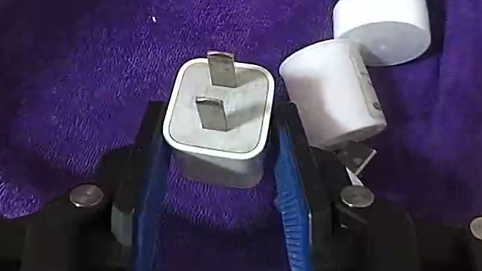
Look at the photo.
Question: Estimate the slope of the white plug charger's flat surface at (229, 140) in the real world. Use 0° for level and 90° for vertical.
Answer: 5 degrees.

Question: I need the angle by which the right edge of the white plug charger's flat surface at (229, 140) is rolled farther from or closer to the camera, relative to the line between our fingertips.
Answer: Closer by 3 degrees.

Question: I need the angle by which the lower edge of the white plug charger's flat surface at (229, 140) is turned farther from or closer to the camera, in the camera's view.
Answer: Closer by 18 degrees.

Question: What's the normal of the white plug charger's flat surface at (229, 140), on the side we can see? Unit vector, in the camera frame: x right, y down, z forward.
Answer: [0.00, -0.31, -0.95]

